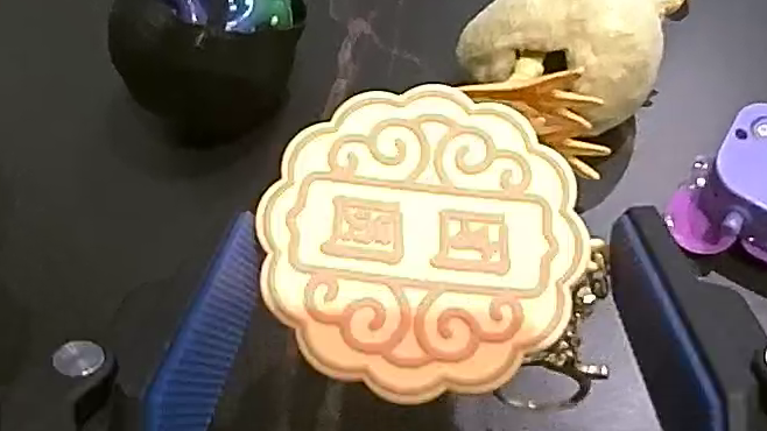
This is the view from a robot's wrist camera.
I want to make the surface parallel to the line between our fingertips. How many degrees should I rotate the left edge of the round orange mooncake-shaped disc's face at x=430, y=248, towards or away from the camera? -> turn it 1 degree away from the camera
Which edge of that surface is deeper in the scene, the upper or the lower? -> the upper edge
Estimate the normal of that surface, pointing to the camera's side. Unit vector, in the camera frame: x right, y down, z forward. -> x=-0.04, y=-0.31, z=-0.95
